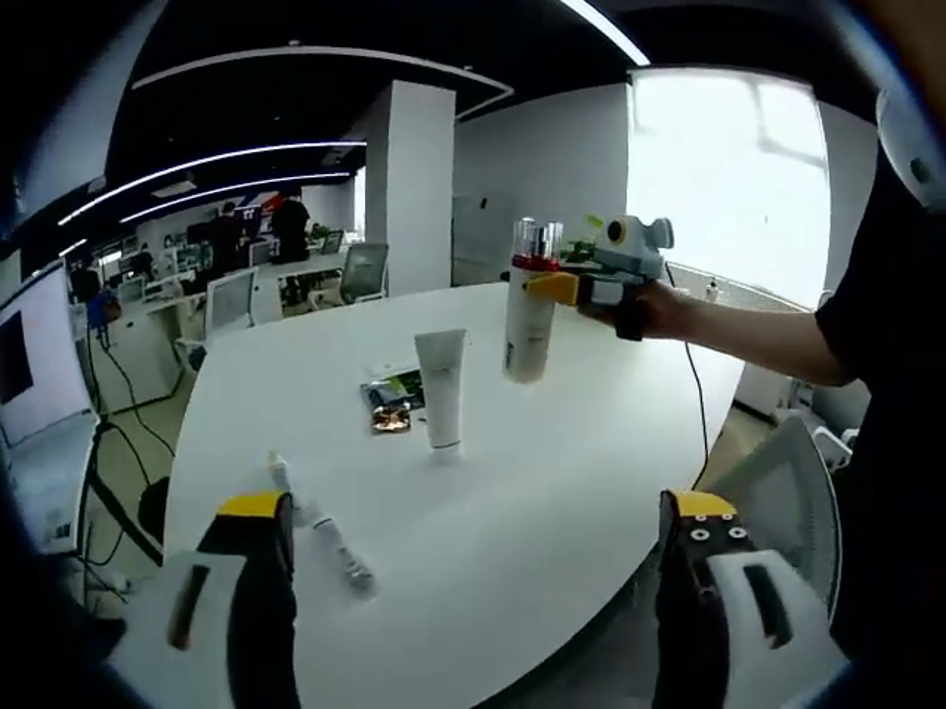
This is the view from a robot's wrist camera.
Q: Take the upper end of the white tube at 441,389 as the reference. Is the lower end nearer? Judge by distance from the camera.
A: no
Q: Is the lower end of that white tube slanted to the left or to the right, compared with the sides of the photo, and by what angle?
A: to the right by 3°
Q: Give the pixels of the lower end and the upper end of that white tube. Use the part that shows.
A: 445,448 and 438,330
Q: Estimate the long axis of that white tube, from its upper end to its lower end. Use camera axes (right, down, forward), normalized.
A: x=0.01, y=0.93, z=0.37
